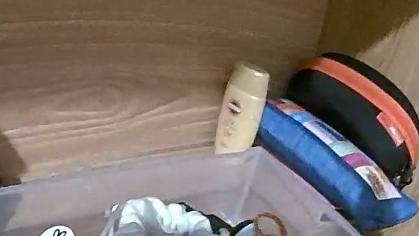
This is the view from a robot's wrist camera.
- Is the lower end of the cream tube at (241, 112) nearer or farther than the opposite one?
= Farther
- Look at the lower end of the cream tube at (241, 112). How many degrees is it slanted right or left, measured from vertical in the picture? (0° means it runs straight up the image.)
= Left by 14 degrees
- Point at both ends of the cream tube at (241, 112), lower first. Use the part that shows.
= (229, 157) and (251, 66)
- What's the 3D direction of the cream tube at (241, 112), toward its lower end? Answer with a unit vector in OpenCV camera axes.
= x=-0.22, y=0.91, z=0.34
